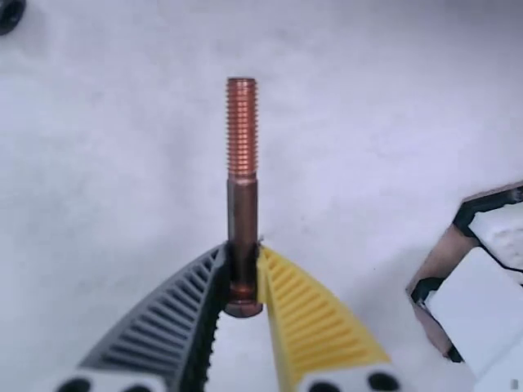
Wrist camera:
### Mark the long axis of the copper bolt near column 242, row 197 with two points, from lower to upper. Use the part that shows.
column 243, row 318 and column 242, row 77

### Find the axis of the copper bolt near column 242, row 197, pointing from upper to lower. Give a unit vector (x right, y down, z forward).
x=-0.01, y=0.96, z=0.28

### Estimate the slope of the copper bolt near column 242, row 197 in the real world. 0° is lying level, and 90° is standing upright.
7°.

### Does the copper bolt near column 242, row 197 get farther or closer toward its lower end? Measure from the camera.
Farther.

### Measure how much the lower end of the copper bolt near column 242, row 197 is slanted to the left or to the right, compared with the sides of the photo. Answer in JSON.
{"direction": "none", "degrees": 0}

